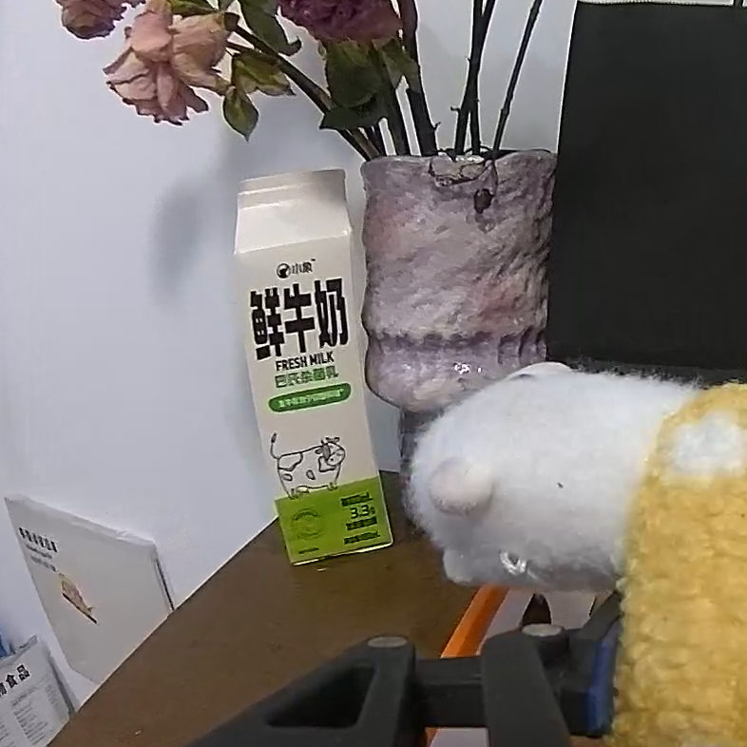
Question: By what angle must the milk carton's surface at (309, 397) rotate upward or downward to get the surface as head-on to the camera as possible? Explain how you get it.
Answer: Normal (right, down, forward): x=0.10, y=0.25, z=-0.96
Result: Turn it 16° upward.

